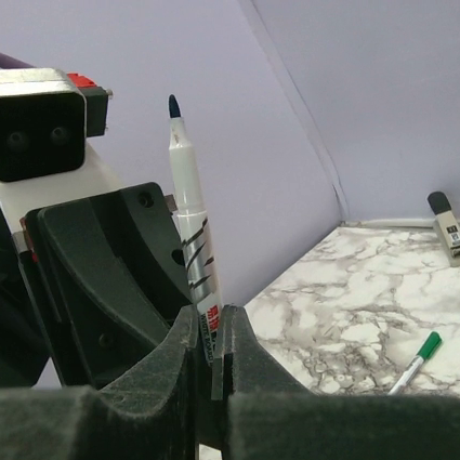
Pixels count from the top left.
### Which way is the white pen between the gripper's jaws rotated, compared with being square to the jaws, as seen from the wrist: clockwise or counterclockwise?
Counterclockwise

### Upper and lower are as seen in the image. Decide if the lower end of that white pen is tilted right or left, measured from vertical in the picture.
Right

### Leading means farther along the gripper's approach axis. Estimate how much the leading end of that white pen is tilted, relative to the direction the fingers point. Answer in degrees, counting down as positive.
-47

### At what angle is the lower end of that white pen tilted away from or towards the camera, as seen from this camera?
3° away from the camera

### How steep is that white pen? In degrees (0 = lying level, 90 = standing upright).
66°

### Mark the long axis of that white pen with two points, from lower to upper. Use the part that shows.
x=217, y=363 and x=172, y=95

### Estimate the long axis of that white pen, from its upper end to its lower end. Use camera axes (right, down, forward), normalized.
[0.16, 0.99, 0.06]

